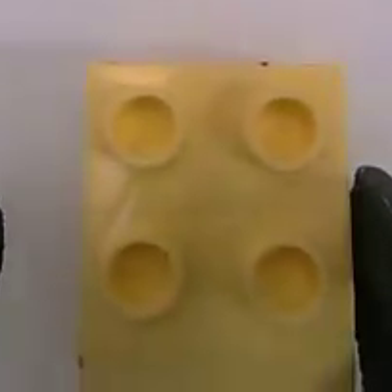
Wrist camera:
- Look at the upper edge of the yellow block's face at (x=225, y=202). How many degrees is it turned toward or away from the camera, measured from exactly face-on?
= 5° toward the camera
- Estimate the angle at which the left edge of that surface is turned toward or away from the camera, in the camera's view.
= 2° toward the camera
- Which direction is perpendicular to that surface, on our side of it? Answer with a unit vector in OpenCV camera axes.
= [0.01, 0.08, -1.00]
